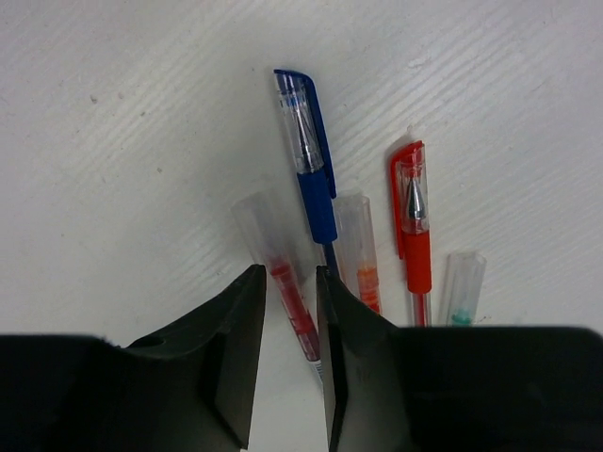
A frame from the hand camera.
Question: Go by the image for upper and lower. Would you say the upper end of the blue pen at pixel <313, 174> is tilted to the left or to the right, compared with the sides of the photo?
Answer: left

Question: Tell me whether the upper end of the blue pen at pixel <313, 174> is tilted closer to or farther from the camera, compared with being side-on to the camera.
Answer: closer

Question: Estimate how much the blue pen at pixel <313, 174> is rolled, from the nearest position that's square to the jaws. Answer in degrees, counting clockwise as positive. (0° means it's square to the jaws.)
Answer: -11

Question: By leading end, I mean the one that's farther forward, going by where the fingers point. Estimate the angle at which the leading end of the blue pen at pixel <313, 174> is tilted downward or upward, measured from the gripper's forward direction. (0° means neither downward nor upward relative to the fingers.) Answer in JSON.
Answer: {"direction": "up", "degrees": 62}

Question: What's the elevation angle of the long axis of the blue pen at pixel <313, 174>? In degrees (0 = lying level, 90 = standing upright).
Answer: 5 degrees

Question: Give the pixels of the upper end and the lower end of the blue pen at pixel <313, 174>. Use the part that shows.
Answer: <294, 65> and <331, 276>

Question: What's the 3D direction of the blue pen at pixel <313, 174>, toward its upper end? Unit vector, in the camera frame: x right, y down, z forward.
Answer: (-0.18, -0.91, -0.36)

